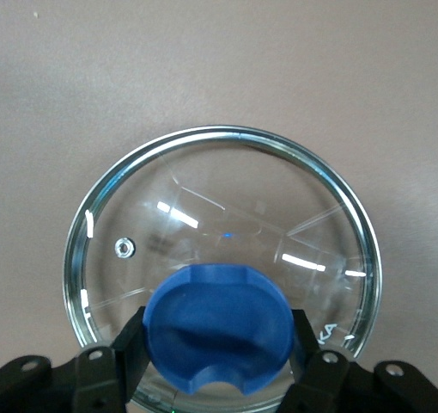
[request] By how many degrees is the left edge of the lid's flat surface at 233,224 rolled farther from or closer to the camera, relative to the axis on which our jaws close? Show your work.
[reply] Normal (right, down, forward): [-0.10, 0.11, -0.99]
Line between the fingertips: [1.00, -0.02, -0.07]
Result: 2° farther
